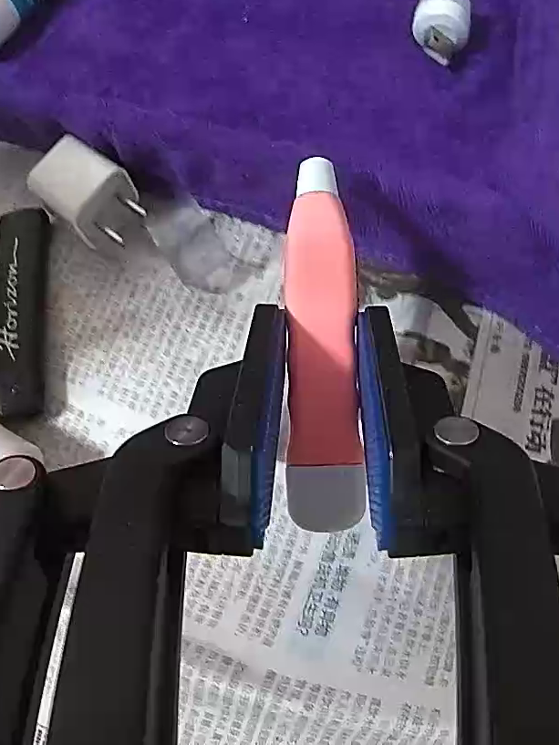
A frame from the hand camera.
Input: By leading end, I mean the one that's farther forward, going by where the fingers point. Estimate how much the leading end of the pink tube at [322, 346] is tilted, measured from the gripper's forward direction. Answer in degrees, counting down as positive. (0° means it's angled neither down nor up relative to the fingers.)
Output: -41
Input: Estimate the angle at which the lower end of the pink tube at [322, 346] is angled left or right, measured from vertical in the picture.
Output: Right by 2 degrees.
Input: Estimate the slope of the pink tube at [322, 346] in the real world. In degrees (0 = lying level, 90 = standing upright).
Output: 1 degree.
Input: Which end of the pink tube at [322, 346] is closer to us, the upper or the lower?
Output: Lower.
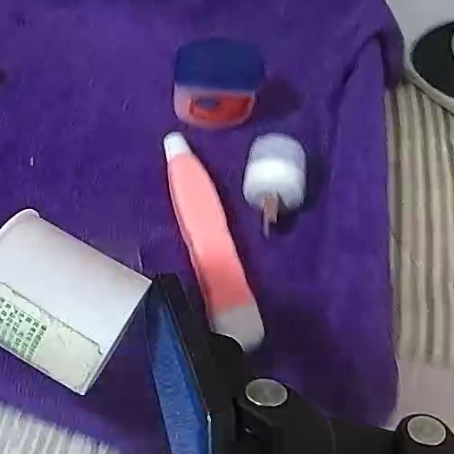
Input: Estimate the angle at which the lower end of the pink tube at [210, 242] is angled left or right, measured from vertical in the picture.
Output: Right by 19 degrees.
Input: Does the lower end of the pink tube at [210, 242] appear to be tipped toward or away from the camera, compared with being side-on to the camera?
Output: Toward.
